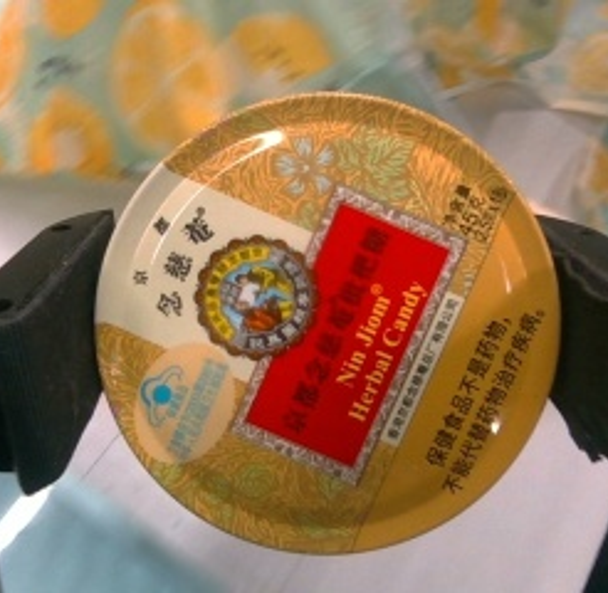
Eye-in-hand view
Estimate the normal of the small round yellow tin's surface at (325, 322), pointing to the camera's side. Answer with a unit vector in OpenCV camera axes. x=0.00, y=0.05, z=-1.00
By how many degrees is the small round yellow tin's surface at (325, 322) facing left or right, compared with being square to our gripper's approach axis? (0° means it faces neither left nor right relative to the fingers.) left by 3°
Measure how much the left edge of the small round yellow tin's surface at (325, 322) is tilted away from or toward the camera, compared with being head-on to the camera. toward by 2°
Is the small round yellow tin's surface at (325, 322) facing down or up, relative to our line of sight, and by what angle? down by 6°
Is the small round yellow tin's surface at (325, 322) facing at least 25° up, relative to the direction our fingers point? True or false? false
